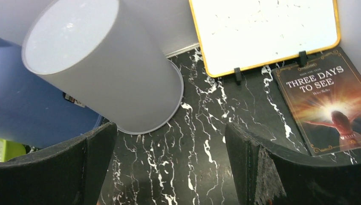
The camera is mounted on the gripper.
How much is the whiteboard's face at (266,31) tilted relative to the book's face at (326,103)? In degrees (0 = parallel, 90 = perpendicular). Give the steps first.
Normal (right, down, forward): [-0.18, 0.18, -0.97]
Other normal: [-0.35, -0.36, -0.87]
Result: 33°
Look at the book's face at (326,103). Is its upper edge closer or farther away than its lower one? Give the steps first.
Normal (right, down, forward): [-0.35, -0.36, -0.87]
Result: Farther away
